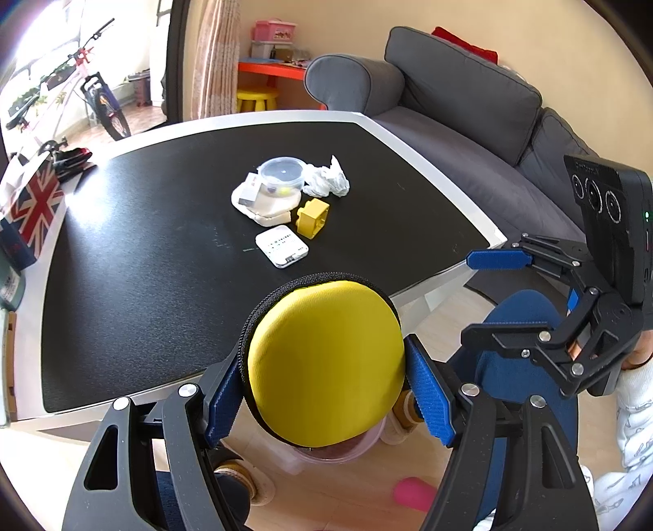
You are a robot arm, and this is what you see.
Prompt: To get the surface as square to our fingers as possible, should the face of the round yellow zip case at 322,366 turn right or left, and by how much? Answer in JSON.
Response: {"turn": "left", "degrees": 22}

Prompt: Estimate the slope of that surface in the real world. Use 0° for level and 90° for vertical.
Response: 34°

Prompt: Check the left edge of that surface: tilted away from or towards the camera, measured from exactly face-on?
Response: towards

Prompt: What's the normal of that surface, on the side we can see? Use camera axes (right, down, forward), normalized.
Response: (0.37, -0.08, -0.93)

